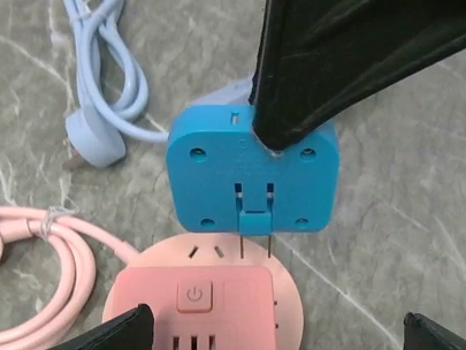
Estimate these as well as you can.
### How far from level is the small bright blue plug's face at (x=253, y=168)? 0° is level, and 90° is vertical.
78 deg

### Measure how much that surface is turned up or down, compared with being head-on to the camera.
39 deg down

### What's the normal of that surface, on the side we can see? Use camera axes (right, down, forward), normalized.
x=-0.02, y=0.64, z=-0.77

